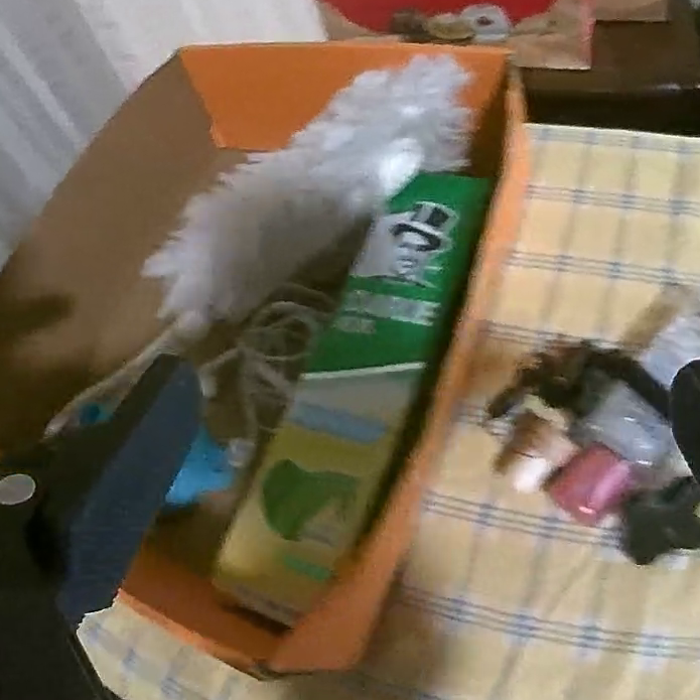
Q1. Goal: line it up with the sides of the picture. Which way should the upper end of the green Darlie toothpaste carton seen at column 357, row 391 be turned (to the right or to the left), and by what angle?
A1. Turn it 24° left.

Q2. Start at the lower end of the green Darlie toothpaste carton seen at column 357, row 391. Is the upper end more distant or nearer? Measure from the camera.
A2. More distant.

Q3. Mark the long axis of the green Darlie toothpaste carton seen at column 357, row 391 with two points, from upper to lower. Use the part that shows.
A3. column 458, row 168 and column 256, row 611

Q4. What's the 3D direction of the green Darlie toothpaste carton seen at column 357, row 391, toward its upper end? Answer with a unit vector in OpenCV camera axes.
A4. [0.41, -0.86, 0.30]

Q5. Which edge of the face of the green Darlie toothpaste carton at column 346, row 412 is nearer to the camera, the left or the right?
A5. Right.

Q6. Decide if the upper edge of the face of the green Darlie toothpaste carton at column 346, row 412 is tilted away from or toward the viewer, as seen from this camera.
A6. Away.

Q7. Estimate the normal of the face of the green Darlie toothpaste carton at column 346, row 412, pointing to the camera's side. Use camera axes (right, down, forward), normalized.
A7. [-0.36, -0.46, -0.81]

